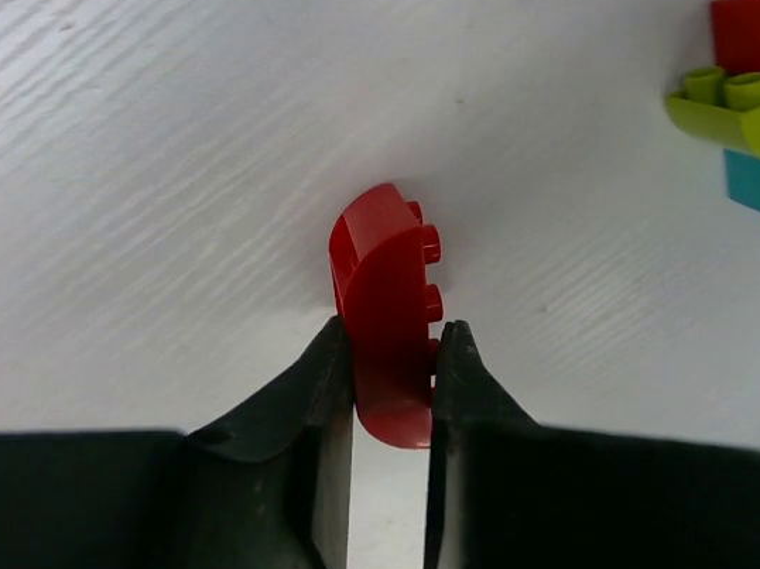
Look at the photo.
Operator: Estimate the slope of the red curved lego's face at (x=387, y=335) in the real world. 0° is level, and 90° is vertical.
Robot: 4°
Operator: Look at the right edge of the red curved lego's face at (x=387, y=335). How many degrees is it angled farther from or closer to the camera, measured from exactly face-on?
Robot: 5° farther from the camera
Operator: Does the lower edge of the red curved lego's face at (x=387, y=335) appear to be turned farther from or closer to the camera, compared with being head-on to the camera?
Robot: farther from the camera
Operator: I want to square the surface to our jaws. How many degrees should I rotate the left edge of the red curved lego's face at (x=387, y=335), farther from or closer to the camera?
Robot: turn it 7° farther from the camera
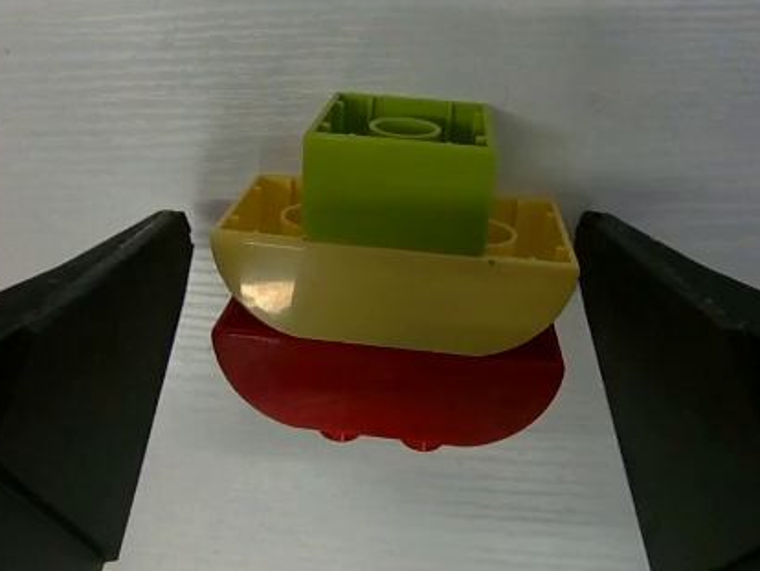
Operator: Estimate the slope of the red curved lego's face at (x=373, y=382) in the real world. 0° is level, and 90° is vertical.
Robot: 3°
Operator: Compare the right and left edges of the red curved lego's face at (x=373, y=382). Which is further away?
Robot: the left edge
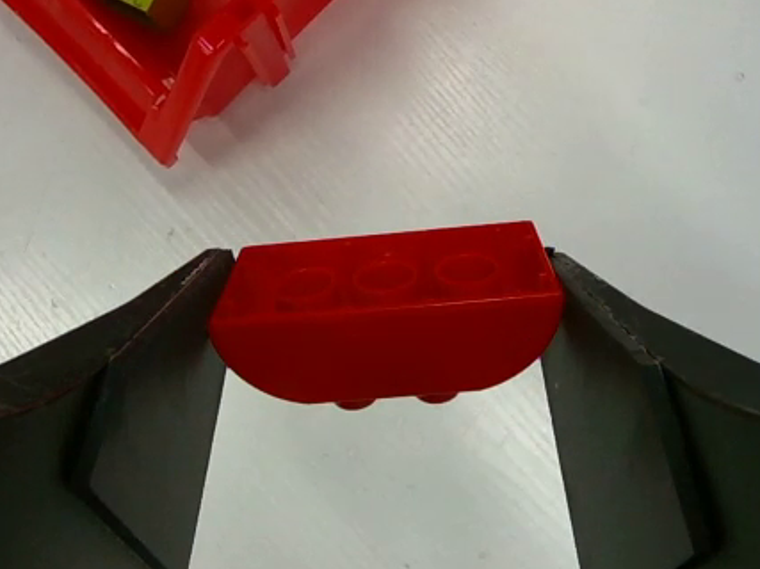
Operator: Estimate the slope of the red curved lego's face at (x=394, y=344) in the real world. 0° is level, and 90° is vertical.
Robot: 36°
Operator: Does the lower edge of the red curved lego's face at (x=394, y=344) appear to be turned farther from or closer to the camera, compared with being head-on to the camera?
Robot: farther from the camera
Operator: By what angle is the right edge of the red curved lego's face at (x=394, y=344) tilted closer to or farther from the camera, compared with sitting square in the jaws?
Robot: 0°
